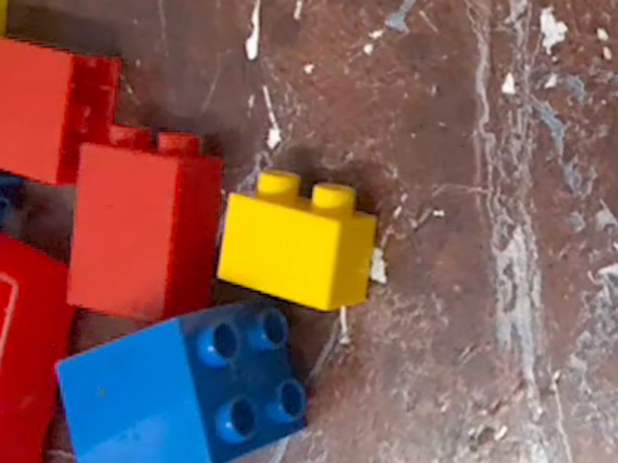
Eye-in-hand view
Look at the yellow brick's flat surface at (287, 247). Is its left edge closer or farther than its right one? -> Farther
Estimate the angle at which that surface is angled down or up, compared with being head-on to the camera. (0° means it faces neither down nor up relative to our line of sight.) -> 8 deg down
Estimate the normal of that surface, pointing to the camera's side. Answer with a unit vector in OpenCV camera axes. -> (-0.60, 0.10, -0.79)
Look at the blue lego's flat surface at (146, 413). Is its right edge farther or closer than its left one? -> Closer
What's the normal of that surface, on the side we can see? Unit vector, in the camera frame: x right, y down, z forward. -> (-0.62, 0.08, -0.78)
